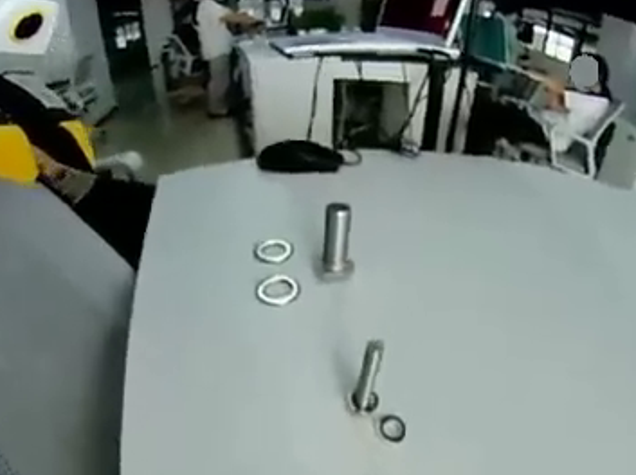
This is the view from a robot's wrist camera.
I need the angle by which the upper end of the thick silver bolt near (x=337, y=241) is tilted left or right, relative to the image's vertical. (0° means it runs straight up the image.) Right by 2 degrees
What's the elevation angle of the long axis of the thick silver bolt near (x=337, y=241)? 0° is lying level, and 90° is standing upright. 88 degrees
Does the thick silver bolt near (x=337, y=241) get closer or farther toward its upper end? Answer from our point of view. Closer
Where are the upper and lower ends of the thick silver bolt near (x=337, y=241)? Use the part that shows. (x=338, y=203) and (x=335, y=278)
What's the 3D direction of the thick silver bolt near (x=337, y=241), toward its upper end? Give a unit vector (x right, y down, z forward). (0.00, -0.84, -0.54)
